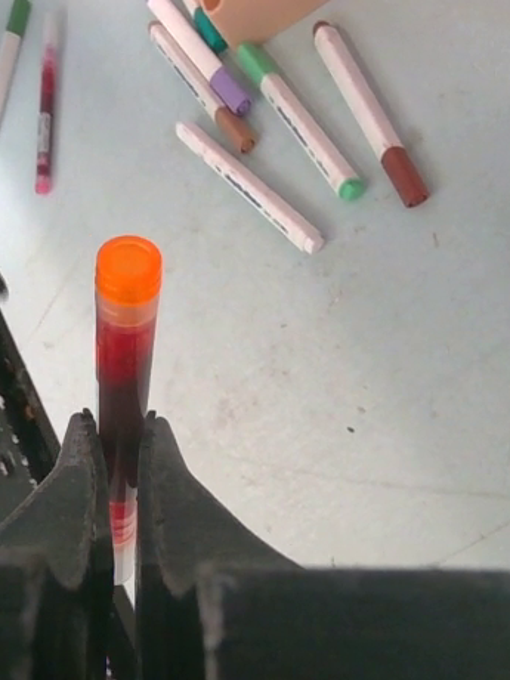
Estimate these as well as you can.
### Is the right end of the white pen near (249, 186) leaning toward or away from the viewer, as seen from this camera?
toward the viewer

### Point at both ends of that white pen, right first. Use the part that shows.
(320, 249) and (177, 123)

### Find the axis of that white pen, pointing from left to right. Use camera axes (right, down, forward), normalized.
x=0.62, y=0.67, z=-0.40

